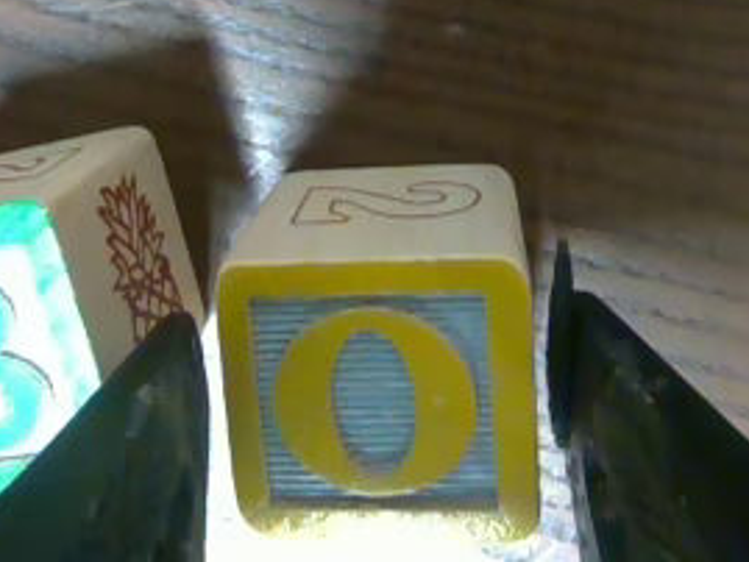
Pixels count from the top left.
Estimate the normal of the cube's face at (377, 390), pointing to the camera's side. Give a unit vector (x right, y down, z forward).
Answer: (-0.07, 0.33, -0.94)
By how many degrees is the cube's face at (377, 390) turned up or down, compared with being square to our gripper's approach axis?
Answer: 19 deg up
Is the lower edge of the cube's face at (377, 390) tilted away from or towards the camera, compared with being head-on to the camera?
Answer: Away
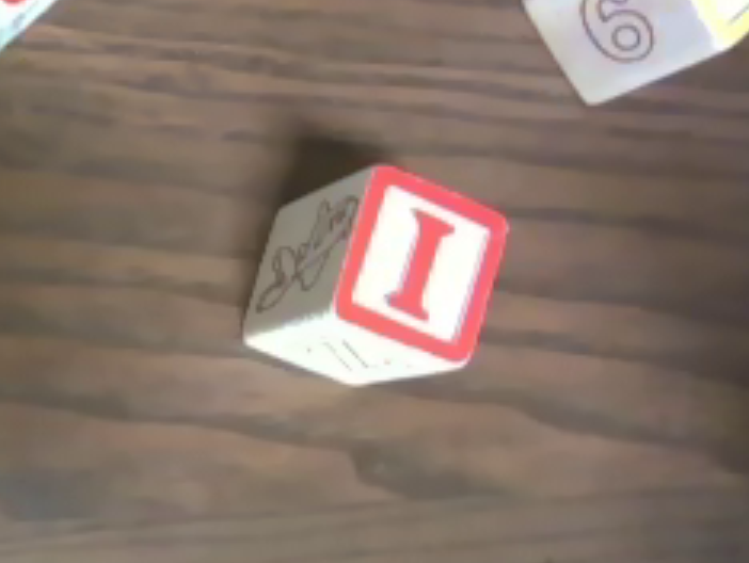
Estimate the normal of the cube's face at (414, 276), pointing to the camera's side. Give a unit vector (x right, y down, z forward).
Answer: (0.57, -0.18, -0.80)
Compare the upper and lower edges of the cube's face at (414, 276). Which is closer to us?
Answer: Lower
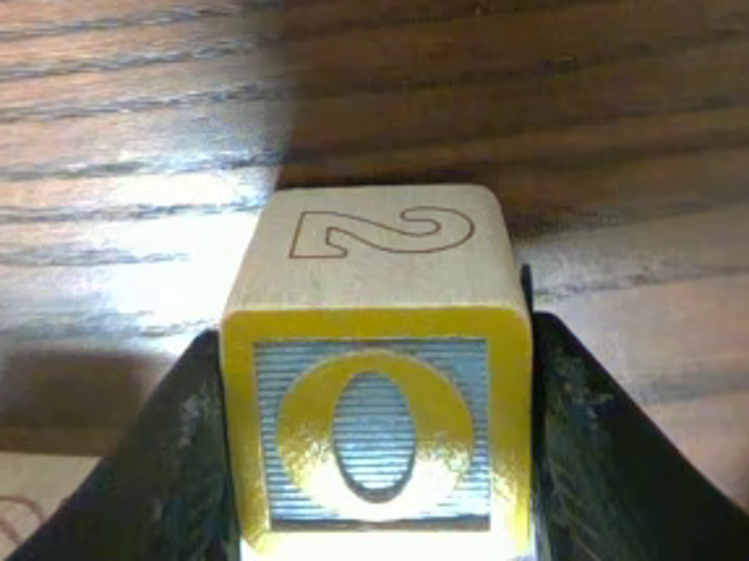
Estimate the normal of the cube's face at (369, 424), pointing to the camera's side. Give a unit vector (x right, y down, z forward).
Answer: (-0.03, 0.42, -0.91)
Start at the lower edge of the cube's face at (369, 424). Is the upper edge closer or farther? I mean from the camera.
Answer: Closer
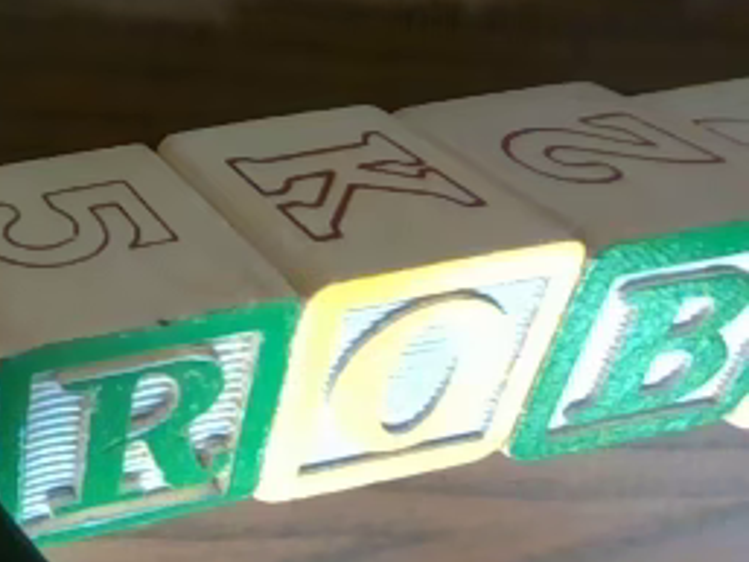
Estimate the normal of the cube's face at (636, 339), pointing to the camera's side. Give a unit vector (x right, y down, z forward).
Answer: (0.55, 0.55, -0.63)
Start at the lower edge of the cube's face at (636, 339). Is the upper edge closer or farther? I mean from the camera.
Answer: Closer
